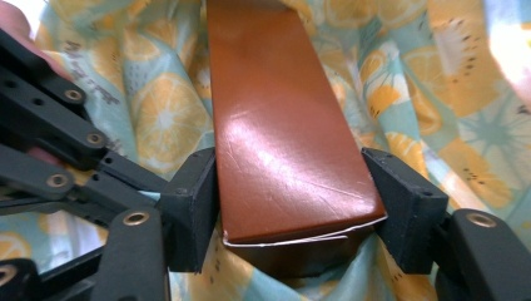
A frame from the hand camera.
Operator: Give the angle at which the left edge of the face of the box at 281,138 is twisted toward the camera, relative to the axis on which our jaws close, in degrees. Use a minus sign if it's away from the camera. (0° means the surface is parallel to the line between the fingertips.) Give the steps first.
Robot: Normal (right, down, forward): x=-0.02, y=-0.55, z=-0.83
Line between the fingertips: x=1.00, y=0.01, z=0.01
Result: -2
